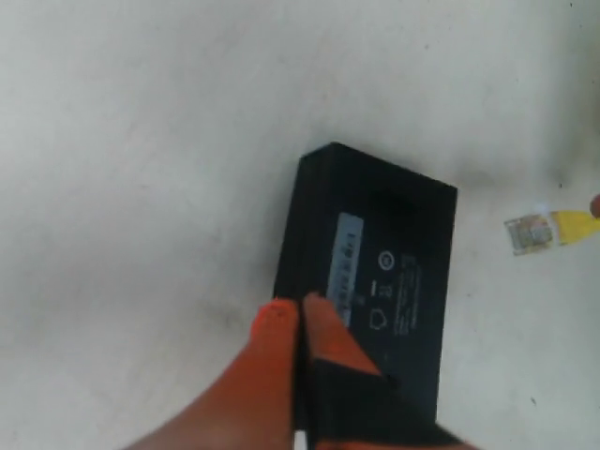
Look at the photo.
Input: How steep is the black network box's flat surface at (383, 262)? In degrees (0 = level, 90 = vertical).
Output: 3°
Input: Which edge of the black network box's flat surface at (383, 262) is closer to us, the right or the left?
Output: the left edge
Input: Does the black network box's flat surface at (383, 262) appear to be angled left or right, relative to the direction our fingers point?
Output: right
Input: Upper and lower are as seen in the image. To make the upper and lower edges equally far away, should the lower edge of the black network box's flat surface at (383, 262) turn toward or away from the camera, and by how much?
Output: turn it 5° away from the camera
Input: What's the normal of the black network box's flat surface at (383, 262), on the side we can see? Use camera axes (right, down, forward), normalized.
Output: (0.49, -0.13, -0.86)
